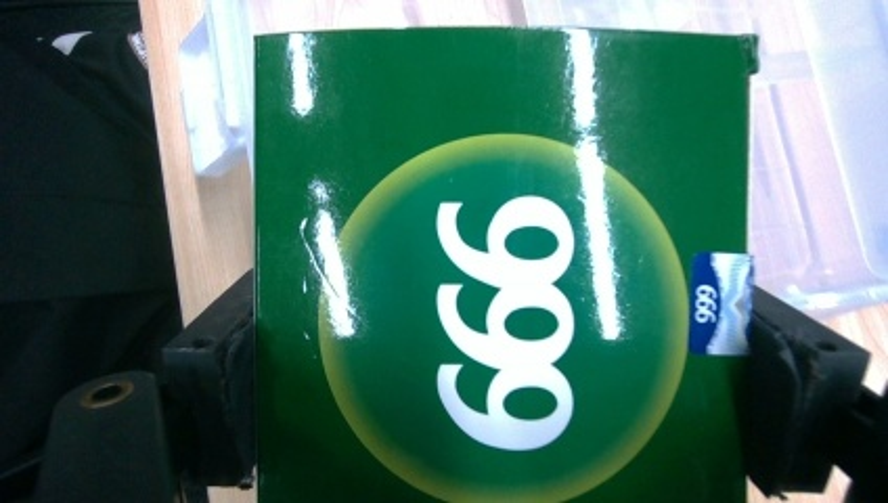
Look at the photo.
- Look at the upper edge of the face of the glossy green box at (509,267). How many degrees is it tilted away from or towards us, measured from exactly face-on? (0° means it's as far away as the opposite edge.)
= 4 deg towards
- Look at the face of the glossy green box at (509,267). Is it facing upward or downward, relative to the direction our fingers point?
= up
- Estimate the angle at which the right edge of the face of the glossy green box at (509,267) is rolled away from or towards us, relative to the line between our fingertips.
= 0 deg
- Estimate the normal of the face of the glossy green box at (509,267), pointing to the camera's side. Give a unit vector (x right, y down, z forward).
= x=0.01, y=0.04, z=-1.00
